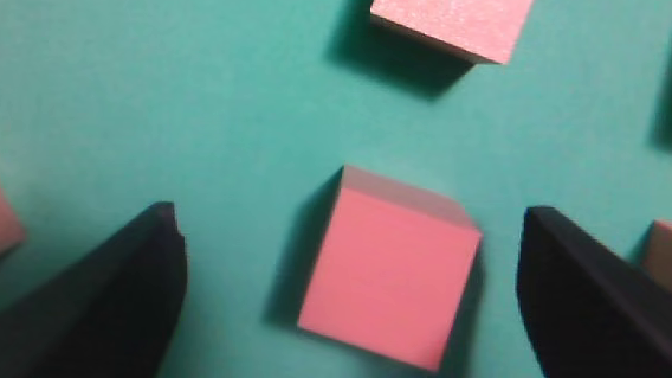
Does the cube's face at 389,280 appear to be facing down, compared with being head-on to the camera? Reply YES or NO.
YES

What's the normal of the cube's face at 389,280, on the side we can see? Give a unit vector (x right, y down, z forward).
x=-0.04, y=0.20, z=-0.98

